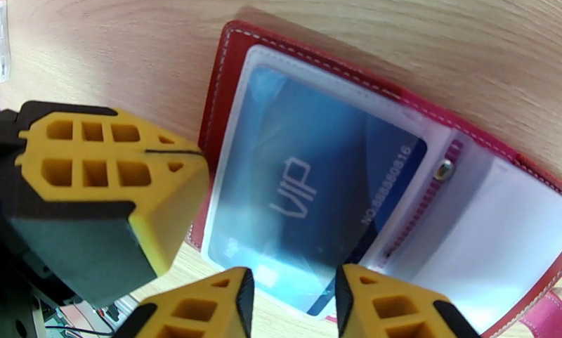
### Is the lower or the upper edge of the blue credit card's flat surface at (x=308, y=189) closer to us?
Upper

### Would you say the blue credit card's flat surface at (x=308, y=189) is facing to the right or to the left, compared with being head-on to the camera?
Left

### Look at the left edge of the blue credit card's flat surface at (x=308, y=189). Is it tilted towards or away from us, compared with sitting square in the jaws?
Away

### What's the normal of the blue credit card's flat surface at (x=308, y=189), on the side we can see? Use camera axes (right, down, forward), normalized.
(-0.40, 0.37, -0.84)

